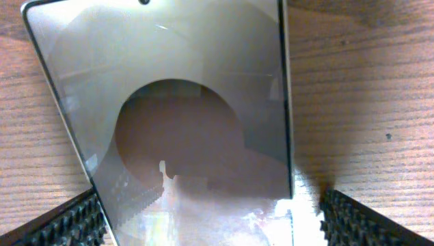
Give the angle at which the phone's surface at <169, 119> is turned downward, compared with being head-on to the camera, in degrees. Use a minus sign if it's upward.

19

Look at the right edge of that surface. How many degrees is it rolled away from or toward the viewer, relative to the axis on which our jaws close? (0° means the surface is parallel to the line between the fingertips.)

Toward by 1°.

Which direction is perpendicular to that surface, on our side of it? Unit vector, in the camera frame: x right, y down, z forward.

[-0.03, 0.33, -0.94]

